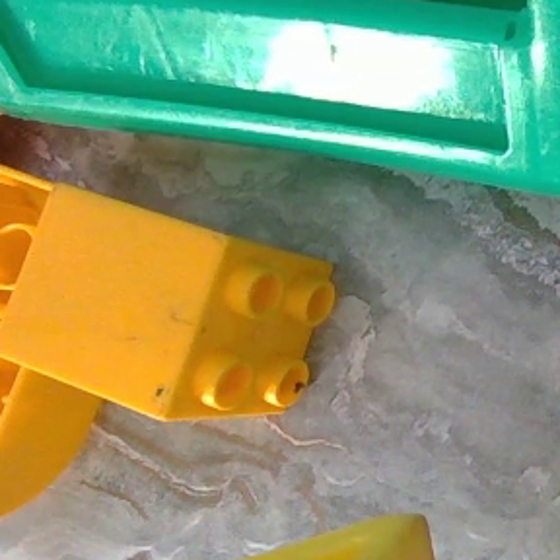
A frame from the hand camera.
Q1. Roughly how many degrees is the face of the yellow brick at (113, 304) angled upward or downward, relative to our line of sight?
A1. upward by 8°

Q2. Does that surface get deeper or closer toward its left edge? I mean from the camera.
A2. deeper

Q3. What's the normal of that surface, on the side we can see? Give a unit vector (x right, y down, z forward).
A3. (-0.56, -0.13, -0.82)

